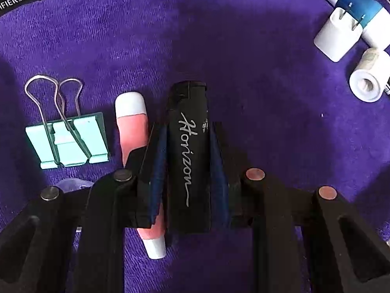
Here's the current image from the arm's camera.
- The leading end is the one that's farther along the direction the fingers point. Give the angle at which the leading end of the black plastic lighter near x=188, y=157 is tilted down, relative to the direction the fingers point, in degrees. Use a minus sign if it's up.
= -48
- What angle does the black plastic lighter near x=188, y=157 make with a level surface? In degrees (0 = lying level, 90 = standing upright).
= 2°.
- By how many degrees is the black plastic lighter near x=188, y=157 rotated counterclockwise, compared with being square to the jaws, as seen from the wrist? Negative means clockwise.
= 1
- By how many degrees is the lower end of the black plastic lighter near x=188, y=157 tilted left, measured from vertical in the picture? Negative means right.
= -1
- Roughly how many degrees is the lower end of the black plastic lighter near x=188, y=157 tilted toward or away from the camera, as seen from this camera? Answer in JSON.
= {"direction": "toward", "degrees": 5}
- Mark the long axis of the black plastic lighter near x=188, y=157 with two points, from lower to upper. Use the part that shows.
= x=189, y=232 and x=186, y=81
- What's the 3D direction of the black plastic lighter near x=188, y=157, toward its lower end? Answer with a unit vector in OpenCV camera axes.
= [0.02, 0.99, -0.12]
